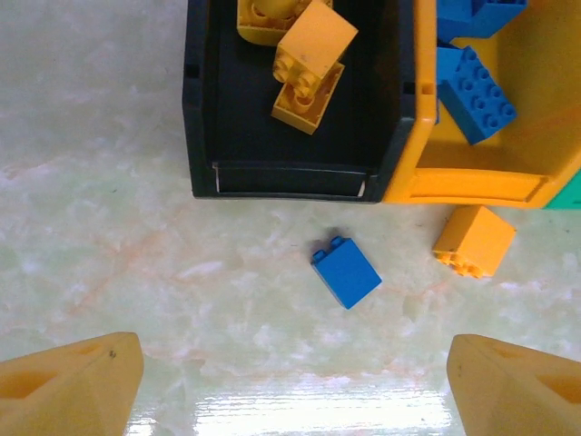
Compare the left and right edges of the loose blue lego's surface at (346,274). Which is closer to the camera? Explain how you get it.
Normal (right, down, forward): x=0.13, y=-0.05, z=-0.99
Result: the left edge
